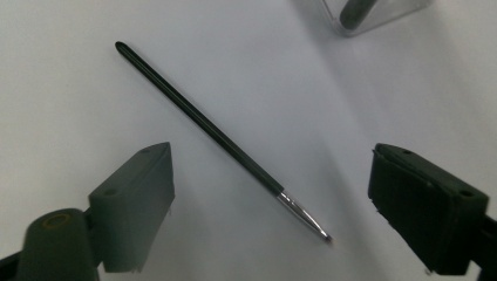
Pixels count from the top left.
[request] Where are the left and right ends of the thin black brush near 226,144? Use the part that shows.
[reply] 116,42 and 331,240
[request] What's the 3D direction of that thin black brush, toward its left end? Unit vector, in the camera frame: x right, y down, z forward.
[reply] [-0.74, -0.68, 0.03]
